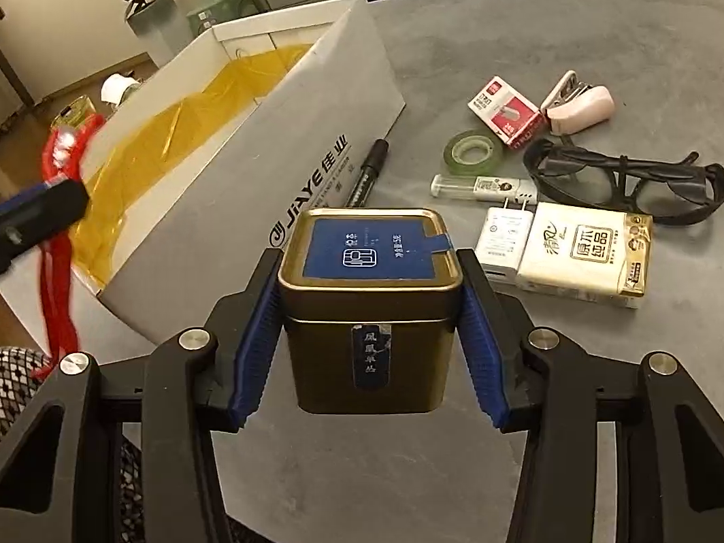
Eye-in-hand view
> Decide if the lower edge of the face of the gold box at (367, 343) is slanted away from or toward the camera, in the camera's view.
away
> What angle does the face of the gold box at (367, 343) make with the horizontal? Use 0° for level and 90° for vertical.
65°
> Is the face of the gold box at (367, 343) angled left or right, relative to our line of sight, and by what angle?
0°
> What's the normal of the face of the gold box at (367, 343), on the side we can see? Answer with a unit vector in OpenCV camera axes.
[-0.01, 0.50, -0.86]
